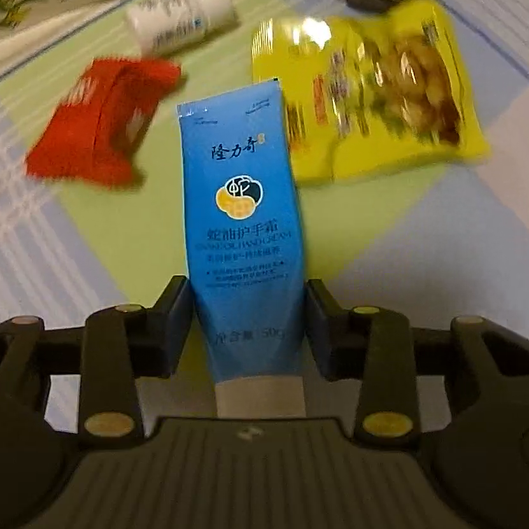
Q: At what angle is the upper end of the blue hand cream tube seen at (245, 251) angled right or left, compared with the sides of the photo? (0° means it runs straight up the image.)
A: left by 6 degrees
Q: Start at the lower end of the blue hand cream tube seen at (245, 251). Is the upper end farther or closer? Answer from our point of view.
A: farther
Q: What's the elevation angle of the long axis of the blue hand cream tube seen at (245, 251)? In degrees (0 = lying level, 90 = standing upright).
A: 5 degrees
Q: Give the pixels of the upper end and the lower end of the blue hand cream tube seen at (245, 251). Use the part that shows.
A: (229, 84) and (262, 418)
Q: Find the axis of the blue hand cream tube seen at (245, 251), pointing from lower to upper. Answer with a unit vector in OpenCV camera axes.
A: x=-0.11, y=-0.94, z=0.32
